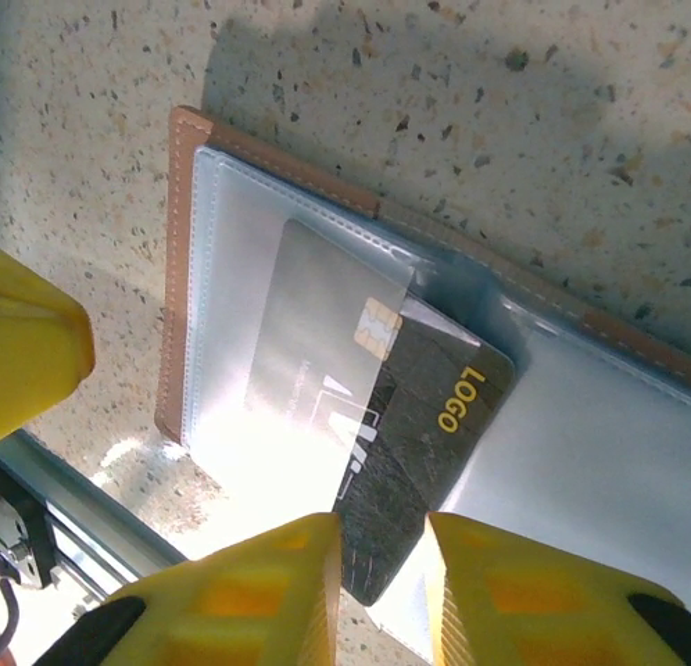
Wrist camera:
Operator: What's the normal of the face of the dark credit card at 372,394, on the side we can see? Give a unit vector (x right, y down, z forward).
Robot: [-0.63, 0.29, -0.72]
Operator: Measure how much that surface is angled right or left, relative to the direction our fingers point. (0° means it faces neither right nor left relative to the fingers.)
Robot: 36 deg left
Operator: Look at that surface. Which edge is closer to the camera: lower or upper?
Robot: The upper edge
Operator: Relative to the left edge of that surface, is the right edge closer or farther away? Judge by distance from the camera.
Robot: Closer
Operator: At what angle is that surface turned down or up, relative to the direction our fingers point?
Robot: 5 deg up
